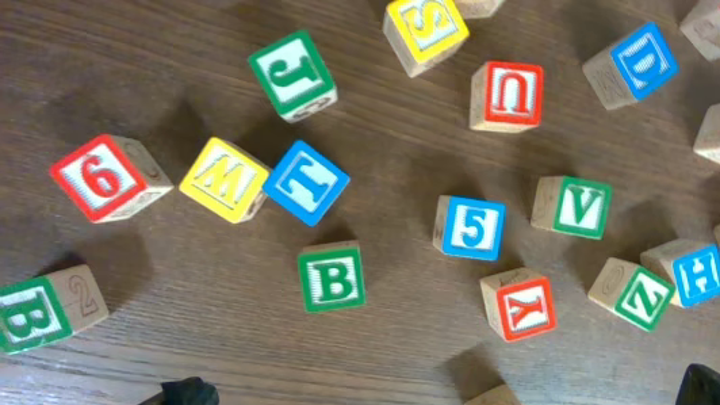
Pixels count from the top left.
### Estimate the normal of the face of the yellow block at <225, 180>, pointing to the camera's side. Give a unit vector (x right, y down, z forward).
x=0.00, y=0.03, z=-1.00

